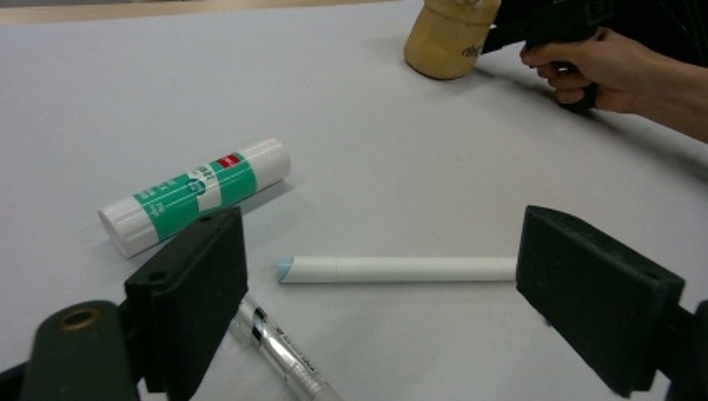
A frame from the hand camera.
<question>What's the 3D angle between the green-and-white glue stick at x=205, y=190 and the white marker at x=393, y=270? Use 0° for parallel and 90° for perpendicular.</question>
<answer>41°.</answer>
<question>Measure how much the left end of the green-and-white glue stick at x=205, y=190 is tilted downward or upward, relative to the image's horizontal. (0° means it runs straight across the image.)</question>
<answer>Down by 25°.</answer>
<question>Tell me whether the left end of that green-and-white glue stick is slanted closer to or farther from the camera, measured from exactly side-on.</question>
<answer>Closer.</answer>
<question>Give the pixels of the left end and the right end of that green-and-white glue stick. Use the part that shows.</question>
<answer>x=109, y=235 and x=287, y=152</answer>
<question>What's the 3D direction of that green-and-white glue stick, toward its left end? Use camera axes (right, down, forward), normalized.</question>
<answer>(-0.64, 0.43, -0.63)</answer>
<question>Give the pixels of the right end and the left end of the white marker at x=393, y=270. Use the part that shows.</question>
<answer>x=517, y=269 and x=277, y=270</answer>
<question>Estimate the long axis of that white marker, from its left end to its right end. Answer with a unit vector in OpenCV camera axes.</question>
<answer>(0.97, 0.04, 0.22)</answer>
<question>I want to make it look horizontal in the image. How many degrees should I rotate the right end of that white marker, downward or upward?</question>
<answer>0°.</answer>
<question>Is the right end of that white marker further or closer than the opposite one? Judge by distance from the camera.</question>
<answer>Further.</answer>
